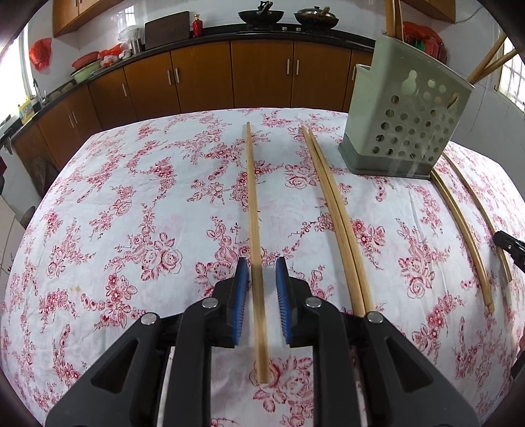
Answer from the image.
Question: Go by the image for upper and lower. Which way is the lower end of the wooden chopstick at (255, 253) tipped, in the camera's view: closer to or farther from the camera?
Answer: closer to the camera

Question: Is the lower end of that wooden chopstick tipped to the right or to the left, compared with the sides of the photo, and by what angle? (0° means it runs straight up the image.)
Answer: 3 degrees to the right

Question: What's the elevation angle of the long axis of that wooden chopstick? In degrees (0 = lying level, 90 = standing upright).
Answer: 0 degrees

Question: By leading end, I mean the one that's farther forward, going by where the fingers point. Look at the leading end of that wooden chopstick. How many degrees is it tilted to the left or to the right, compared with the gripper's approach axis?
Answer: 5 degrees to the left

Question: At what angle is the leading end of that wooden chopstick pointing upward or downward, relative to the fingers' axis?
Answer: 37 degrees upward

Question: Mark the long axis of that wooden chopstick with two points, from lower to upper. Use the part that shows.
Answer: (264, 383) and (248, 122)

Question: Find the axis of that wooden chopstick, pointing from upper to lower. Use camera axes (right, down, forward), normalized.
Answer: x=0.07, y=0.79, z=-0.61

